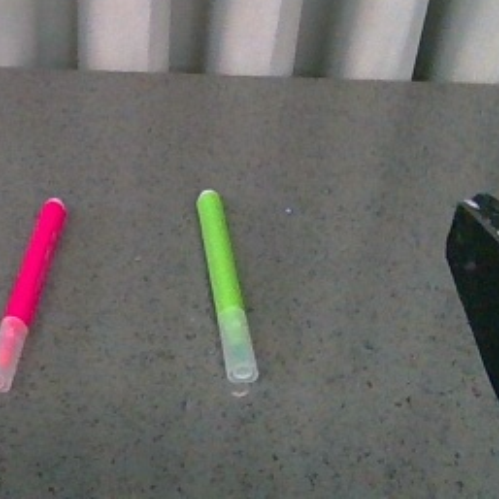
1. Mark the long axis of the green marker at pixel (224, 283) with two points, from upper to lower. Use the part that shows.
(206, 190) and (243, 382)
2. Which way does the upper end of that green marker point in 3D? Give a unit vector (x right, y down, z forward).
x=-0.15, y=-0.69, z=0.71
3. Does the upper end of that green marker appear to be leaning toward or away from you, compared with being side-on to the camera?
Away.
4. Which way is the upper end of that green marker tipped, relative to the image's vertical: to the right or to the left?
Left.
